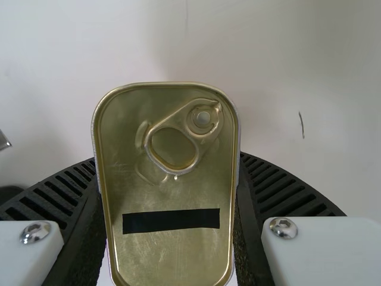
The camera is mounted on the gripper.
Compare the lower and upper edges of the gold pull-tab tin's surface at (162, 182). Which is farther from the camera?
the lower edge
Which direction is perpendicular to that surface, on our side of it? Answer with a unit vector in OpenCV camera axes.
[0.09, 0.18, -0.98]
